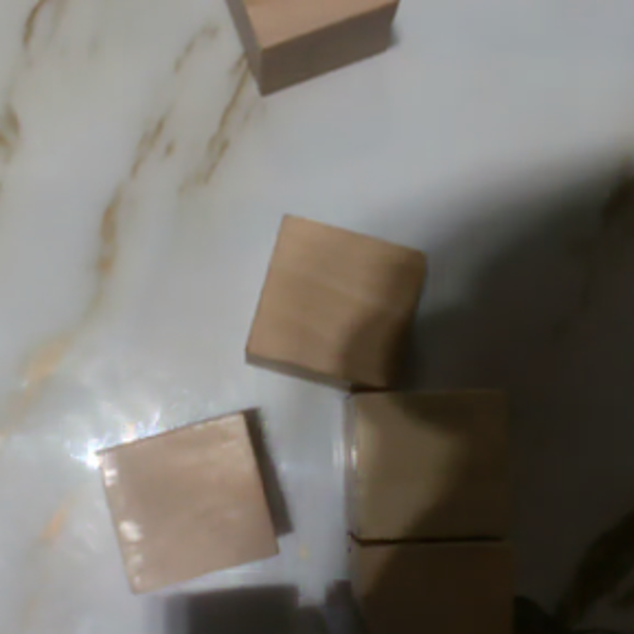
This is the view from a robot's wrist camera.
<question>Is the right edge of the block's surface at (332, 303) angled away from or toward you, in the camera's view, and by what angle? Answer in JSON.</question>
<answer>{"direction": "away", "degrees": 5}</answer>
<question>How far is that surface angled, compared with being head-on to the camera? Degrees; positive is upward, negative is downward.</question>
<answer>3</answer>
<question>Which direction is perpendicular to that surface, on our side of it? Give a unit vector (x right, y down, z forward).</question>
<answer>[0.07, -0.04, -1.00]</answer>
